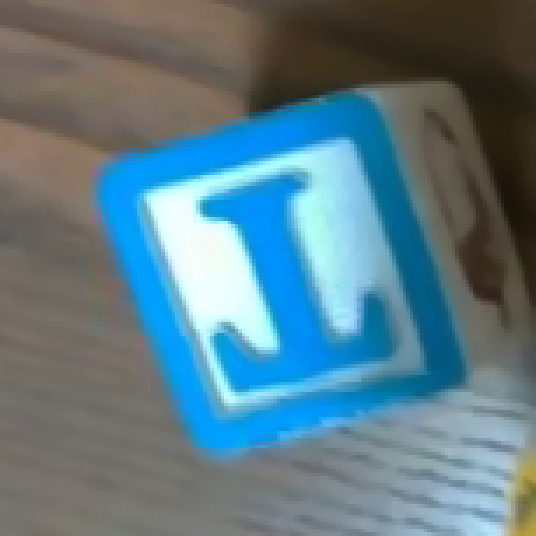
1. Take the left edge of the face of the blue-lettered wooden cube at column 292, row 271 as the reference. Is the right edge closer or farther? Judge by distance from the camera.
Closer.
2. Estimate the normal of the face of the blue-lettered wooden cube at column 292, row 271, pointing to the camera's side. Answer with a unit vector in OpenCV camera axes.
(-0.39, 0.18, -0.90)
